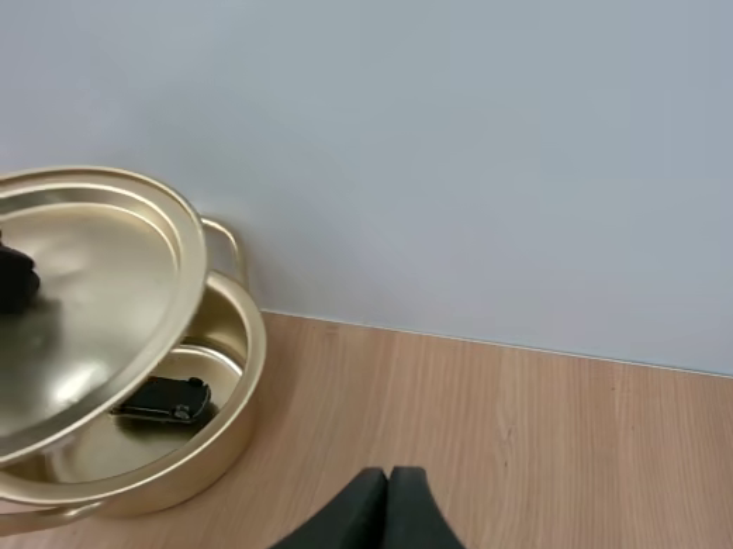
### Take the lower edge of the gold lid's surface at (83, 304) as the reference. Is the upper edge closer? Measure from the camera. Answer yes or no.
no

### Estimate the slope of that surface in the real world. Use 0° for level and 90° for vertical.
6 deg

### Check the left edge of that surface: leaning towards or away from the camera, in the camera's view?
away from the camera

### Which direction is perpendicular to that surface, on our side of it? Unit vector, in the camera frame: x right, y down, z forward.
x=-0.14, y=-0.66, z=-0.74

